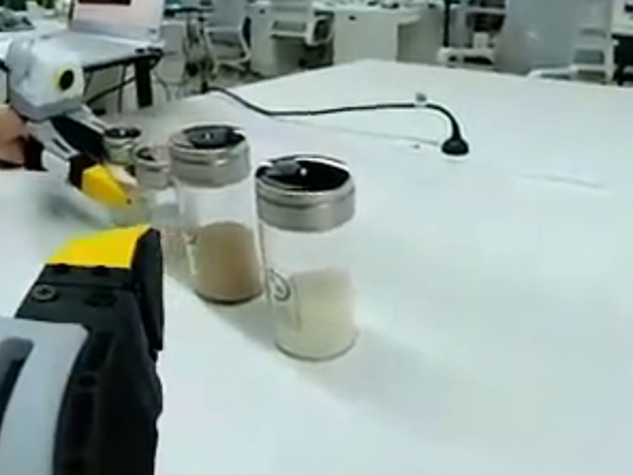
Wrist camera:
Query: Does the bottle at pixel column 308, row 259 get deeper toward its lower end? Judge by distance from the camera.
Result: yes
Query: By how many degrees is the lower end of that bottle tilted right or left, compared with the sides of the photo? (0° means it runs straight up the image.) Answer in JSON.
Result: {"direction": "right", "degrees": 4}
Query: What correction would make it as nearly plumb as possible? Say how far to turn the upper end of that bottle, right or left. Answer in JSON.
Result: {"turn": "left", "degrees": 1}
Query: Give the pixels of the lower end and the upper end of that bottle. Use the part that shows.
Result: column 317, row 360 and column 302, row 157
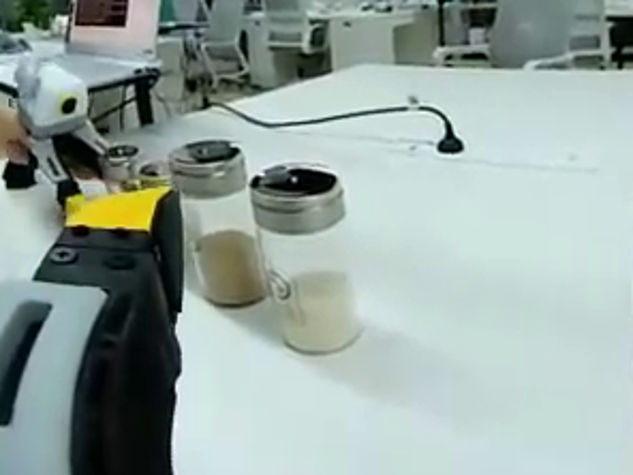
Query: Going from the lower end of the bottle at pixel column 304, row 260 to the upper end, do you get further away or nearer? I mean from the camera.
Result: nearer
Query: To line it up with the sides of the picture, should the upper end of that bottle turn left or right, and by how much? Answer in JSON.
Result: {"turn": "right", "degrees": 10}
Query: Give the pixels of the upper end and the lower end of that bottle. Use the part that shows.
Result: column 290, row 166 and column 323, row 353
